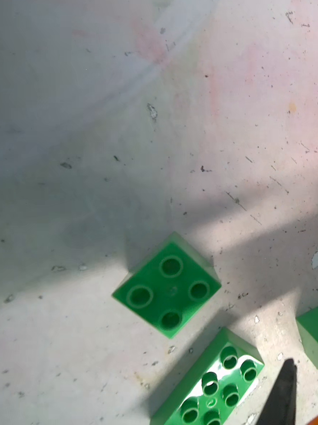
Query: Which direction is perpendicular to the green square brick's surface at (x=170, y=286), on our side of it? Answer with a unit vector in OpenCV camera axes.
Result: [-0.08, 0.00, -1.00]
